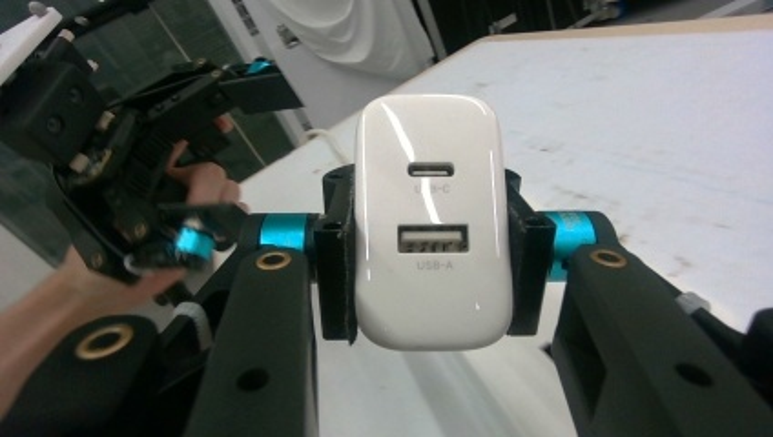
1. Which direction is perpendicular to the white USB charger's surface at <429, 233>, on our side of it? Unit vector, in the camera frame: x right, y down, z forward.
(-0.06, -0.22, -0.97)
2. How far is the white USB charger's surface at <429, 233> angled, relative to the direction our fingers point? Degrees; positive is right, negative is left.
-5
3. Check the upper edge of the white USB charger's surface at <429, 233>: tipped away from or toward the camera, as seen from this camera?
away
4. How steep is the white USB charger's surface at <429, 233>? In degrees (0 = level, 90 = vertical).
47 degrees
